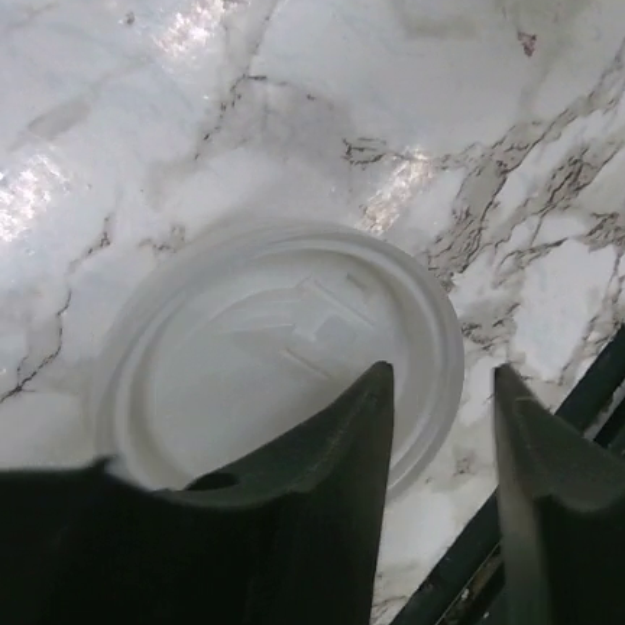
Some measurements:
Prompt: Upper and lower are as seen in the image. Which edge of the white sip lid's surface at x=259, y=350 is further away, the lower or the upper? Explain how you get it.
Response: Normal (right, down, forward): [0.19, 0.21, -0.96]
Result: lower

